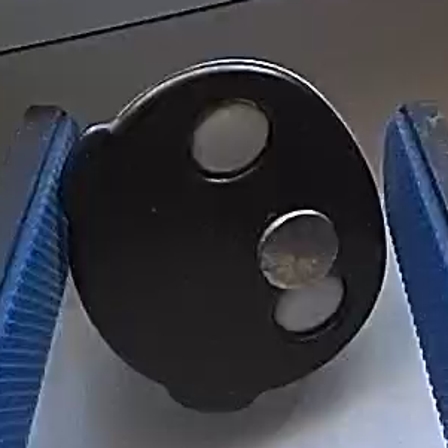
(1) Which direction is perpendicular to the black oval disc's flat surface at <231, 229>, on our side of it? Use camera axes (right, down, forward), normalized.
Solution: (0.19, 0.30, -0.93)
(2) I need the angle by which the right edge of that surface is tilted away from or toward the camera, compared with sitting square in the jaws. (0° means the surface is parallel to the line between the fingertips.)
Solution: 10° away.
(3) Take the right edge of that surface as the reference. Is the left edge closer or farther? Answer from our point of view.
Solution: Closer.
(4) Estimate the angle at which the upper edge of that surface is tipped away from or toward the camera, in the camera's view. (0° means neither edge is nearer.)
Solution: 18° toward.
